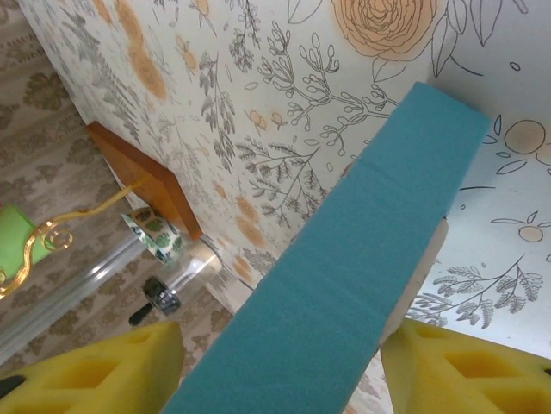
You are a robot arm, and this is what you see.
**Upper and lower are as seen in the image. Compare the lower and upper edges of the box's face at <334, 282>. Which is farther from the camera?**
Upper.

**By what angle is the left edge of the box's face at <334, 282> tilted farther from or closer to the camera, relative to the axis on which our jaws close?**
3 deg closer.

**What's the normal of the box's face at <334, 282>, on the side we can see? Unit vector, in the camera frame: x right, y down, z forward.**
(0.04, -0.44, -0.90)

